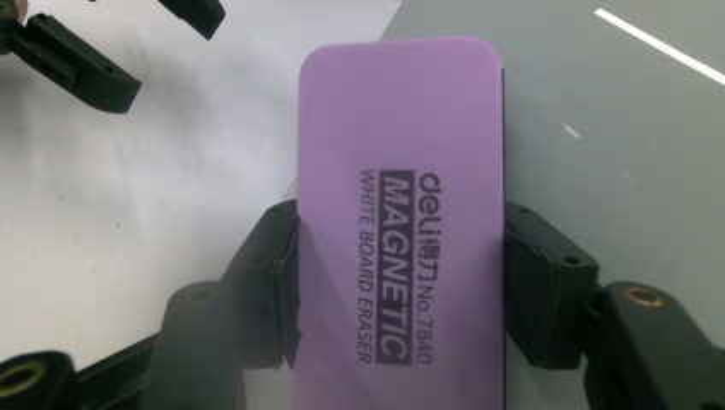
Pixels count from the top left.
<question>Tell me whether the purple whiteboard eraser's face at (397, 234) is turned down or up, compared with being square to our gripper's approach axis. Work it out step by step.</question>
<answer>Normal (right, down, forward): (-0.15, -0.03, -0.99)
Fingers: (-0.01, -0.31, 0.95)
Result: Up</answer>
